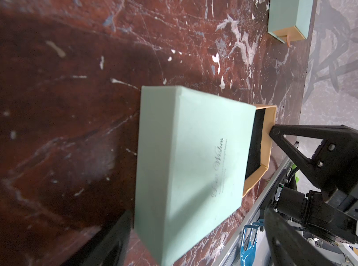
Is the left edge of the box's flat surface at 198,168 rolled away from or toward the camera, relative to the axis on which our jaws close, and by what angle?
44° toward.

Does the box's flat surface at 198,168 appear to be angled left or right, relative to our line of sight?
Right.

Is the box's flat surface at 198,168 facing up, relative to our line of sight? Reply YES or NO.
NO

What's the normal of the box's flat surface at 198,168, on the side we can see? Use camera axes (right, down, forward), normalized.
x=0.61, y=0.19, z=-0.77

